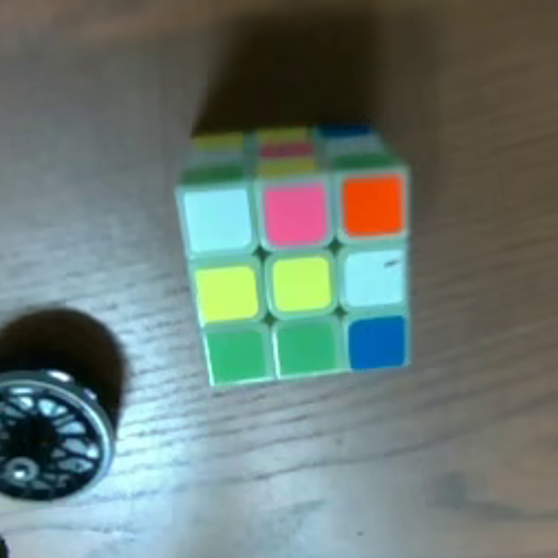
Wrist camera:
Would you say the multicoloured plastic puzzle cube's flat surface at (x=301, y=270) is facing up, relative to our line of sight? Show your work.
Normal (right, down, forward): [0.07, 0.38, -0.92]
Result: no
